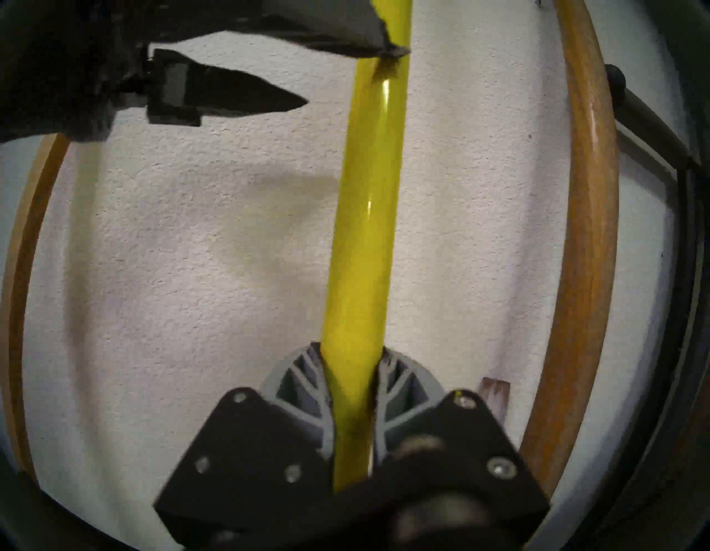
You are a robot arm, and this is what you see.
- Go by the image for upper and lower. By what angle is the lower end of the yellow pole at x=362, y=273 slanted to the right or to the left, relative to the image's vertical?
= to the left by 5 deg
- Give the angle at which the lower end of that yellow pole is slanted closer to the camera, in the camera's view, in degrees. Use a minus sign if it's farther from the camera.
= 3
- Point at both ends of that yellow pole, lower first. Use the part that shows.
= x=341, y=491 and x=380, y=53
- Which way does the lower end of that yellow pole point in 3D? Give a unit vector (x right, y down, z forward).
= x=-0.09, y=1.00, z=-0.02
